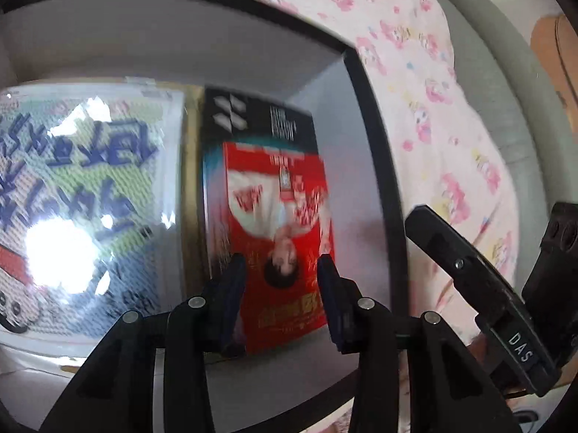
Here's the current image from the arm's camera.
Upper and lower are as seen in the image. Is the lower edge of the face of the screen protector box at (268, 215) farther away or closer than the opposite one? closer
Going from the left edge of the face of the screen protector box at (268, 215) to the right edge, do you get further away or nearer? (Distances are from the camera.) further away
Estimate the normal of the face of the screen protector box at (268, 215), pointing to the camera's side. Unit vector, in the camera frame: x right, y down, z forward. (0.58, -0.14, -0.80)
